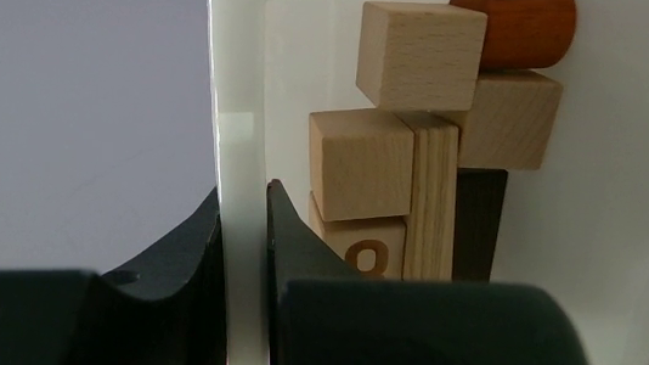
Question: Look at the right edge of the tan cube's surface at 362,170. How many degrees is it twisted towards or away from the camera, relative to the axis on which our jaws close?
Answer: Away by 5 degrees.

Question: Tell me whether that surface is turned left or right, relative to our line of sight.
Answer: Right.

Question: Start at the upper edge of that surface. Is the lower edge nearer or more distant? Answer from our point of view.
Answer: More distant.

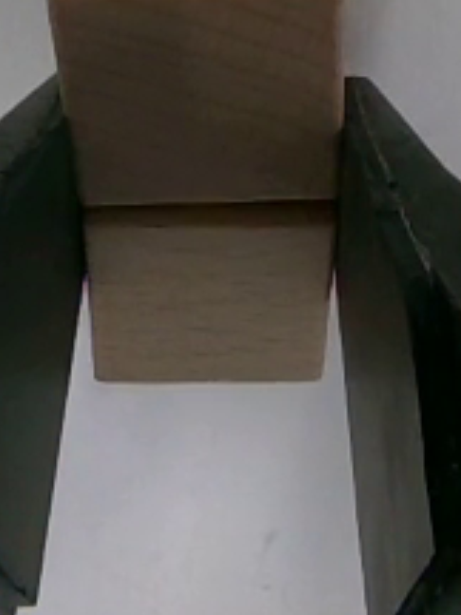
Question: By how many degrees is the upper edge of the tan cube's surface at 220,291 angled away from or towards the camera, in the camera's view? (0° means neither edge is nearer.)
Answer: Towards by 50 degrees.

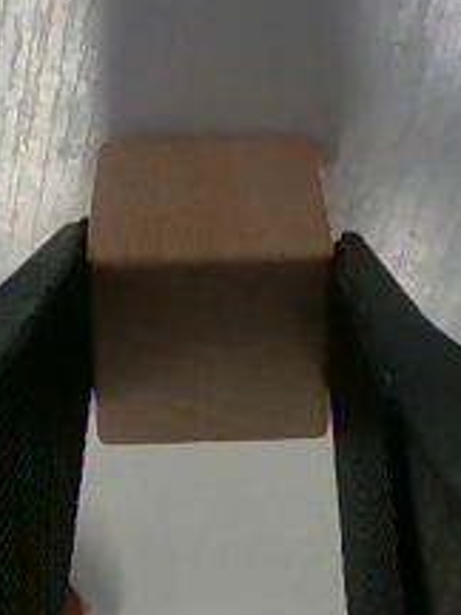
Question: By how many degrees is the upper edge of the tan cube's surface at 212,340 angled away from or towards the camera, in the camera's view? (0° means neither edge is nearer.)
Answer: Towards by 37 degrees.

